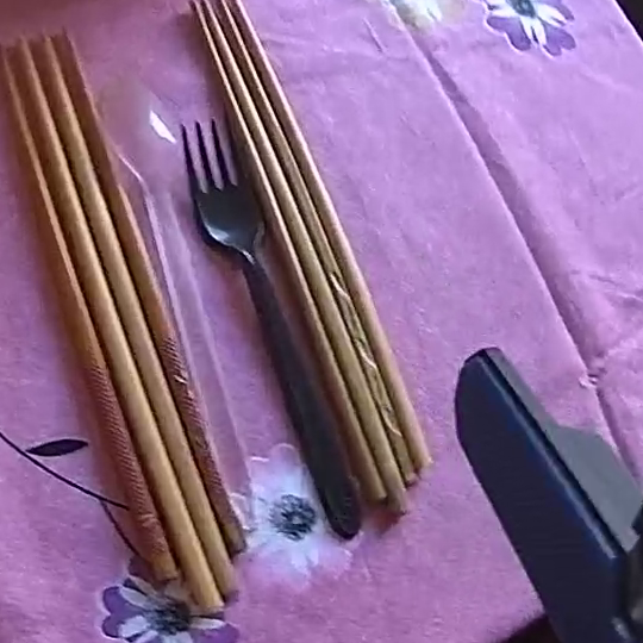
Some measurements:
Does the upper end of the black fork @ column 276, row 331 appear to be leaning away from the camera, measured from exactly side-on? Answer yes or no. yes
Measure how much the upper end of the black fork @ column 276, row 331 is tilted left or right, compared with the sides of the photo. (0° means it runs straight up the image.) 21 degrees left
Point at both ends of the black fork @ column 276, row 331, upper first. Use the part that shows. column 196, row 125 and column 353, row 536
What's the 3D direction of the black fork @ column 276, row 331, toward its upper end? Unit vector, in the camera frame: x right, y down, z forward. (-0.37, -0.92, 0.15)
